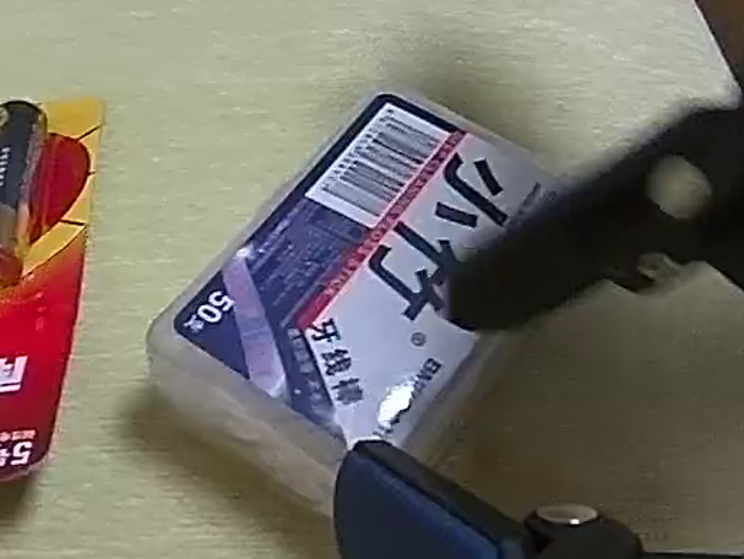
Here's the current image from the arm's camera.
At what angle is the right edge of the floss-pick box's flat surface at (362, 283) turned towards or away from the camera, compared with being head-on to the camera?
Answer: 5° away
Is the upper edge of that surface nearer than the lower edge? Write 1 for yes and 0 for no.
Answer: 0
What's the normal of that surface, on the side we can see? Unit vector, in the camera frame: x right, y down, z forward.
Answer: x=0.08, y=-0.59, z=-0.80
